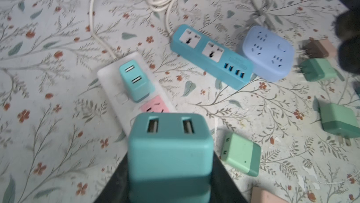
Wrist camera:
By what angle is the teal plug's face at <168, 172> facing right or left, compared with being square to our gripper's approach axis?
Left by 1°
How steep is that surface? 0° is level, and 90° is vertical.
39°
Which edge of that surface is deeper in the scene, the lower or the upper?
The lower edge
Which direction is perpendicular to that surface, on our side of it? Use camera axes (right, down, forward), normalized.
x=0.07, y=0.37, z=-0.93
